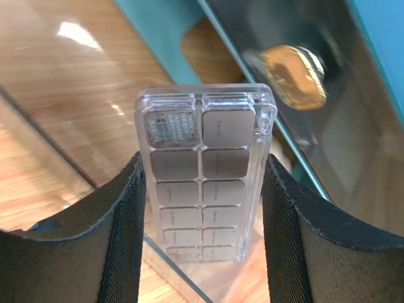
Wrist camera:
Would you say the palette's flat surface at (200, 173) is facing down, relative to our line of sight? Yes.
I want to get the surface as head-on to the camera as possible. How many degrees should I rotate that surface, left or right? Turn it left by 3°.
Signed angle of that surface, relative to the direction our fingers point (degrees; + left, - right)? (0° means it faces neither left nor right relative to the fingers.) -4
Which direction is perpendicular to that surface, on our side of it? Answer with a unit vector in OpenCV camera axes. (0.04, 0.69, -0.73)
